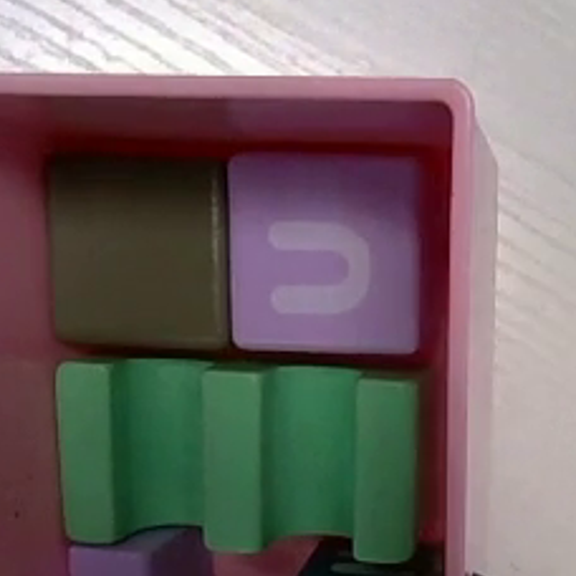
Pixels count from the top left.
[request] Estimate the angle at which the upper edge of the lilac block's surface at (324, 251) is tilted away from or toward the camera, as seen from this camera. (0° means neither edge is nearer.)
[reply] toward the camera by 4 degrees
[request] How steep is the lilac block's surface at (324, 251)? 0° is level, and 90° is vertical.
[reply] 20 degrees
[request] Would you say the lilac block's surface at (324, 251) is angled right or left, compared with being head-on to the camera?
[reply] left
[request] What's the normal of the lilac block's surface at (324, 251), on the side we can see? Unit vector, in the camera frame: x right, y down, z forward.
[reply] (-0.24, 0.10, -0.96)
